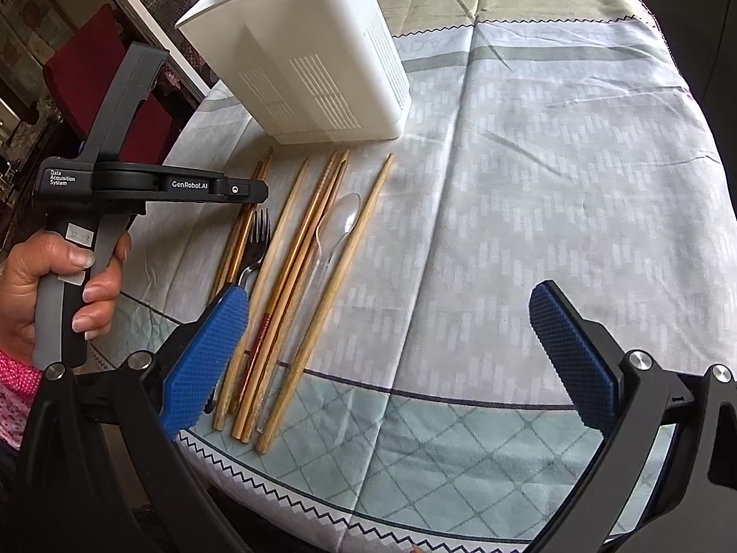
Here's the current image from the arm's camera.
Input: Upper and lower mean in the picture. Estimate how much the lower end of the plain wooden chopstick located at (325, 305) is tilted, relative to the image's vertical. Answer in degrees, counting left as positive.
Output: 24
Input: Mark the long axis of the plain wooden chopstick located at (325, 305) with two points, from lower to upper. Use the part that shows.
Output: (259, 453) and (393, 154)
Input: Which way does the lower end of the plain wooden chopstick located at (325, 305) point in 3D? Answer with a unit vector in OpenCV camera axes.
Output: (-0.38, 0.91, -0.18)
